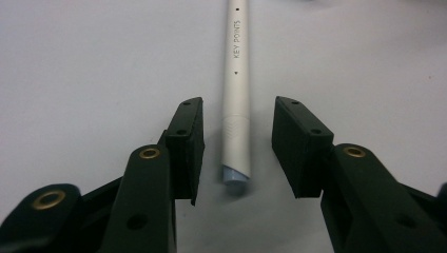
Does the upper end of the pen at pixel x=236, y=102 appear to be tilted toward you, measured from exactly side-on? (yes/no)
No.
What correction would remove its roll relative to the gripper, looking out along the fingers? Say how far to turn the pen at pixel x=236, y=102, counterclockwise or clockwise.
Turn it 3 deg CCW.
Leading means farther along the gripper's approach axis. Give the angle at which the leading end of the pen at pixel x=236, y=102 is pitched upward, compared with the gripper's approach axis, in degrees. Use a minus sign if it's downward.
46
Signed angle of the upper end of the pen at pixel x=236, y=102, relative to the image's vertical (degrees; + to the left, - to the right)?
-1
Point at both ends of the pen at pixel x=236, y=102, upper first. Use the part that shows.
x=237, y=0 and x=235, y=196
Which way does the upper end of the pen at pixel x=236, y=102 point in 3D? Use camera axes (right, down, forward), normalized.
(0.04, -0.90, 0.44)
